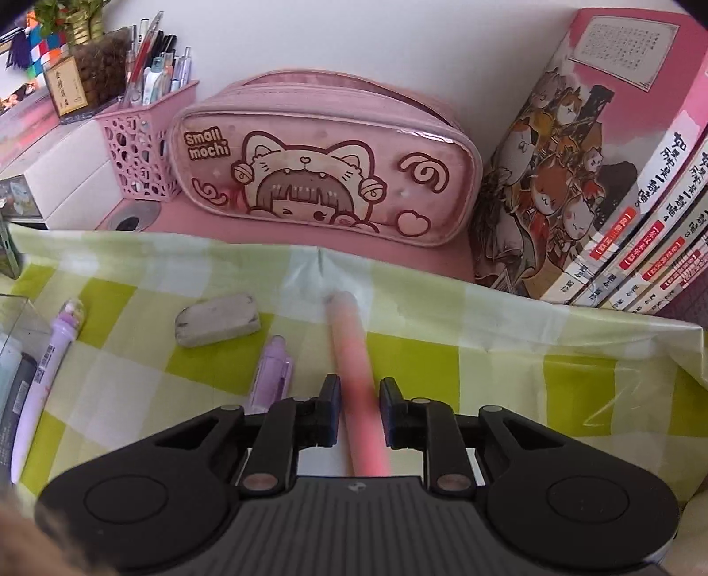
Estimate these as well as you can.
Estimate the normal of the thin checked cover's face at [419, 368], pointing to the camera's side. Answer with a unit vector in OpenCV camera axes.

(0.08, -0.66, -0.75)

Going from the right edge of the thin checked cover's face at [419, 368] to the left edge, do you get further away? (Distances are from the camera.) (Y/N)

N

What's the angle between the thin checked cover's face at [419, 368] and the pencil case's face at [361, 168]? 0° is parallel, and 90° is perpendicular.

87 deg

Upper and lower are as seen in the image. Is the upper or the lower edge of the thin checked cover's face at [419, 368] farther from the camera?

the upper edge

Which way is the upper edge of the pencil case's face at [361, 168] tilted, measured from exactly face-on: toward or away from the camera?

toward the camera

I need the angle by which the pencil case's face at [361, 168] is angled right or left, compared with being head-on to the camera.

left by 3 deg

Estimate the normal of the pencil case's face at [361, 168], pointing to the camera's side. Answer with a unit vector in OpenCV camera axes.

(-0.07, 0.71, -0.70)

